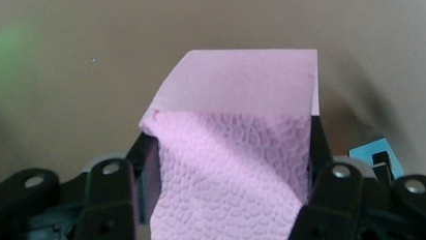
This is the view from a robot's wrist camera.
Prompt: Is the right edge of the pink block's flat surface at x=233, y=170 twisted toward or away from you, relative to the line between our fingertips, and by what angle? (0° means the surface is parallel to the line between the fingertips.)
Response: 7° toward me

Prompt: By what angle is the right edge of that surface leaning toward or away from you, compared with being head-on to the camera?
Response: 13° toward me

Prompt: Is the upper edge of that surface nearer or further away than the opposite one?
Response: nearer

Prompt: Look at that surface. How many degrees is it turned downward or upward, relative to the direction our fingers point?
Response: 1° downward

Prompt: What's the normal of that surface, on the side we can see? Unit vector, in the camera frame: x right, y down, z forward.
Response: x=-0.24, y=0.40, z=-0.89

